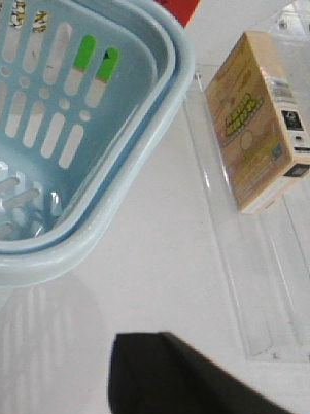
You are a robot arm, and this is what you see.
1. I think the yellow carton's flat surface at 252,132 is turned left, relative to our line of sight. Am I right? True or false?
True.
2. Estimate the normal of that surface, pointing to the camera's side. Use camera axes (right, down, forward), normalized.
(-0.91, -0.05, -0.42)
